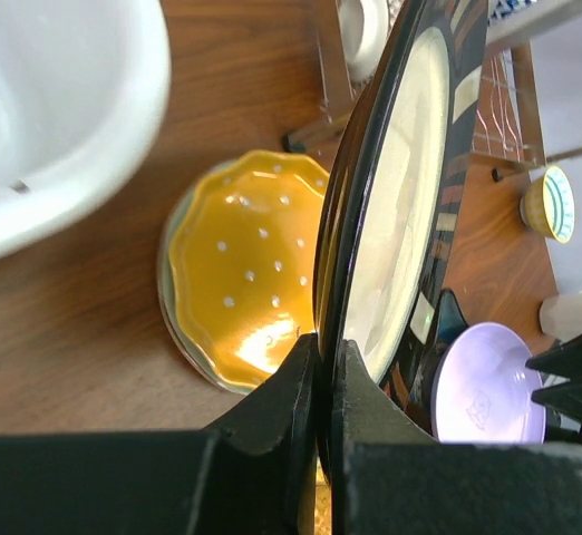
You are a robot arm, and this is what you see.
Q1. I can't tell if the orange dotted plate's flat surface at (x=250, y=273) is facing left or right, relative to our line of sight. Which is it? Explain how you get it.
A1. Normal (right, down, forward): [0.58, -0.06, -0.81]
Result: right

